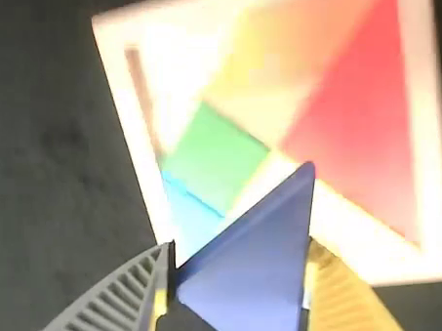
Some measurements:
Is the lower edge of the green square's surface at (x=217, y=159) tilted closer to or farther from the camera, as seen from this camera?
farther

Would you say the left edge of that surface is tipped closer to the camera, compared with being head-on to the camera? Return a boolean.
false

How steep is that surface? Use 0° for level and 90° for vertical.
4°

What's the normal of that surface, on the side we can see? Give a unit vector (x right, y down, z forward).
(-0.25, 0.28, -0.93)

